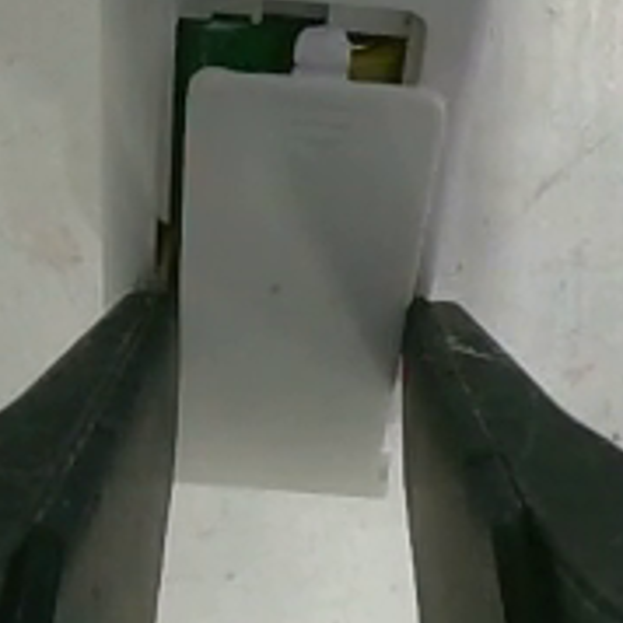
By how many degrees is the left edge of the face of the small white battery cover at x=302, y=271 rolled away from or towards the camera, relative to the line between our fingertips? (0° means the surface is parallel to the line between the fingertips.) 0°
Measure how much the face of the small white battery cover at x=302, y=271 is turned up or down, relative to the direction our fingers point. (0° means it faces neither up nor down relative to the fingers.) 13° up
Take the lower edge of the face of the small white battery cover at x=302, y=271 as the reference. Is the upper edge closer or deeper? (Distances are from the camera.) Closer
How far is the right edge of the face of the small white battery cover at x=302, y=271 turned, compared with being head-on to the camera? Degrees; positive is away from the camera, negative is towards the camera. 0
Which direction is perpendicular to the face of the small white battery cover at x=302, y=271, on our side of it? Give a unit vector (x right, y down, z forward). [0.01, 0.68, -0.73]
